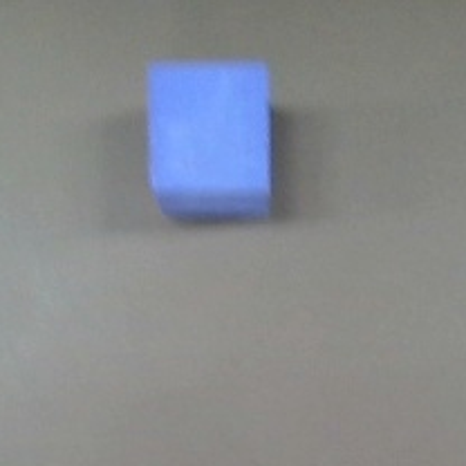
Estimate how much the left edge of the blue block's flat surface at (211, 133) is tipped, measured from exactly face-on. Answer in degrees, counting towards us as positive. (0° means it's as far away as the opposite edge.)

-3

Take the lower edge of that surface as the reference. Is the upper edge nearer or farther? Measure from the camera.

Farther.

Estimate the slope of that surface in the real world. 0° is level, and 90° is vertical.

1 deg.

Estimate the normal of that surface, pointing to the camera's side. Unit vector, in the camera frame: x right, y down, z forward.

x=-0.03, y=-0.16, z=-0.99

